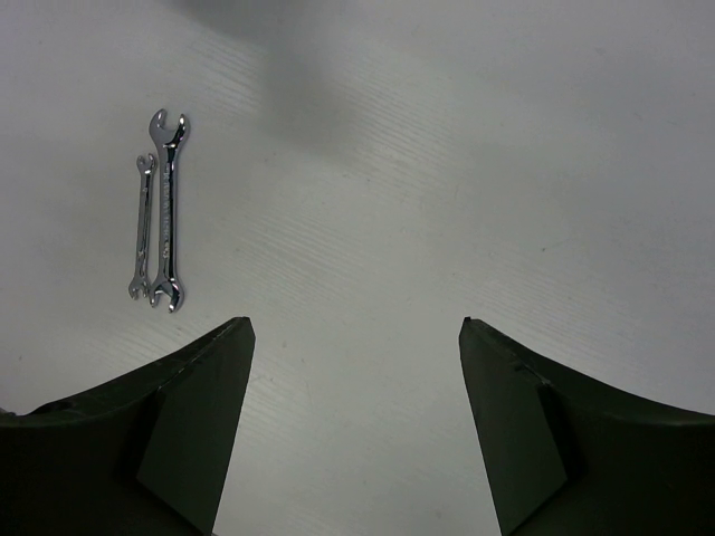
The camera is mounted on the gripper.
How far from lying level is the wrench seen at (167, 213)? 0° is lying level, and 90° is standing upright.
0 degrees
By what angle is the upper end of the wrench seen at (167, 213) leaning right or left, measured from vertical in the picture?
0 degrees
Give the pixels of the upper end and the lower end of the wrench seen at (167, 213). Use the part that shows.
(168, 110) and (167, 312)
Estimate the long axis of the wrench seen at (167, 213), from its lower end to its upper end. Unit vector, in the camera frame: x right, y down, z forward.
(-0.01, -1.00, 0.02)
